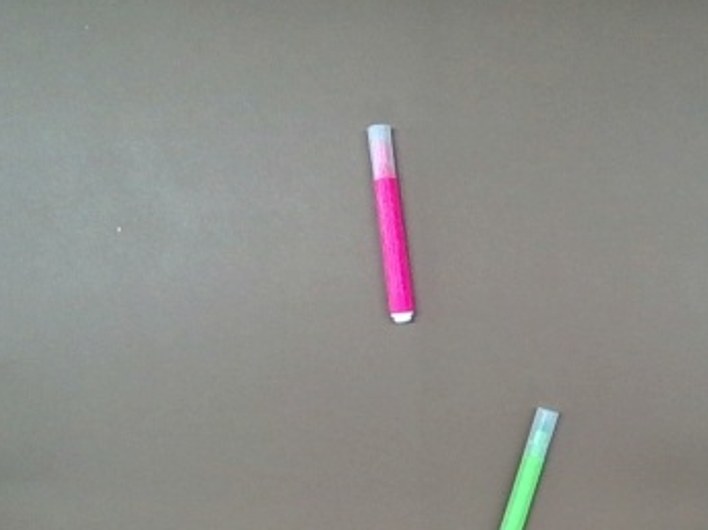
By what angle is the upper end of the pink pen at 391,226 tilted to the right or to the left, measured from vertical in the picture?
To the left by 7 deg
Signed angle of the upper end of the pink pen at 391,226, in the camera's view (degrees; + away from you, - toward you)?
6
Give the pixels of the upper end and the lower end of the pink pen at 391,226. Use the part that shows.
378,125 and 404,322
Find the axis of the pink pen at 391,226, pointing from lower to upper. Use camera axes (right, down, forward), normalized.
x=-0.13, y=-0.99, z=0.06
